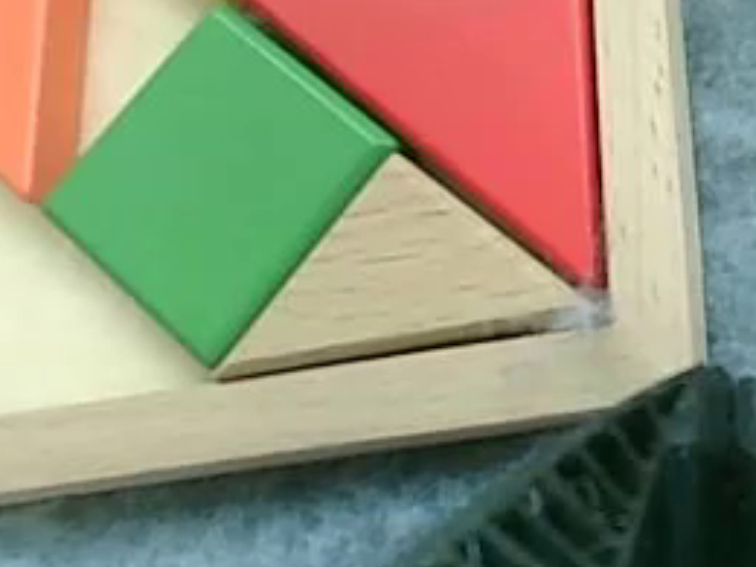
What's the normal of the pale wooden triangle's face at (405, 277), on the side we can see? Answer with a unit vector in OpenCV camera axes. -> x=-0.46, y=-0.19, z=-0.86
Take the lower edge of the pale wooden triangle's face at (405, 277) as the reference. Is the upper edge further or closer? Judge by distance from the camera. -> further
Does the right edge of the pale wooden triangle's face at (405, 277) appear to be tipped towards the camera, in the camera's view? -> yes
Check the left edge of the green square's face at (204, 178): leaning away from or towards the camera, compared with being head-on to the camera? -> away
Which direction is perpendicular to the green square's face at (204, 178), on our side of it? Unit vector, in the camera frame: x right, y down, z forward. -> x=-0.48, y=-0.20, z=-0.85
